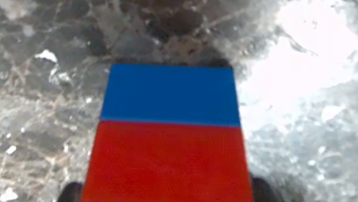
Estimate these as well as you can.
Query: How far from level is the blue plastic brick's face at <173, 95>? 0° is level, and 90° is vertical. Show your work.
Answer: Normal (right, down, forward): x=0.02, y=-0.74, z=-0.67
Up: x=-0.07, y=0.65, z=-0.76
Result: 89 deg
